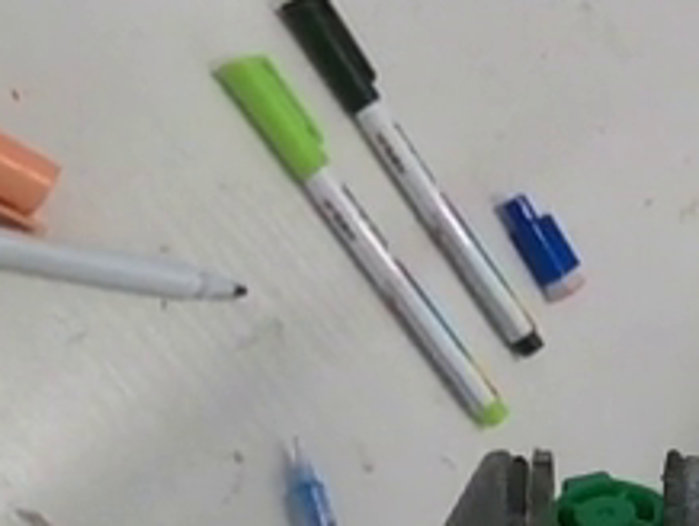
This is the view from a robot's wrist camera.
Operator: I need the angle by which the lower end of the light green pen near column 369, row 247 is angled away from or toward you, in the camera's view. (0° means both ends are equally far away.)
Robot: away from me by 3°
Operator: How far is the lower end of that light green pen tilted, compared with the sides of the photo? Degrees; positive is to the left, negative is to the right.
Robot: -36
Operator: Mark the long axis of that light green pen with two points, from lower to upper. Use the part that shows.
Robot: column 497, row 425 and column 234, row 59
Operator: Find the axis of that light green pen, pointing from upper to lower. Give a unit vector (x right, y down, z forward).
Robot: [0.58, 0.81, 0.05]
